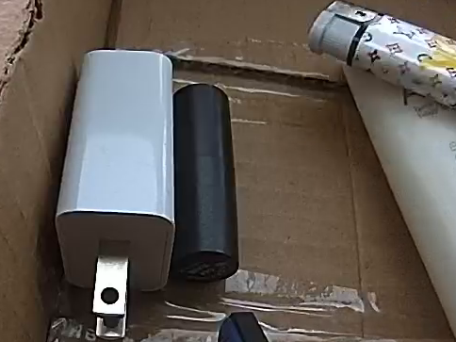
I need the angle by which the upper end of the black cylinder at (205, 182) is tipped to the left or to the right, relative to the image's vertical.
2 degrees left
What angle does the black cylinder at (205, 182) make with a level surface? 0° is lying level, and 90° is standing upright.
2 degrees
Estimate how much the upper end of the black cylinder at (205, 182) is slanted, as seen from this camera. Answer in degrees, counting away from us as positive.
36
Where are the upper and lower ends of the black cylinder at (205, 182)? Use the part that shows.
(199, 84) and (208, 280)
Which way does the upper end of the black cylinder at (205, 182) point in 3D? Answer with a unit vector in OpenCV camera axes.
x=-0.06, y=-0.81, z=0.58
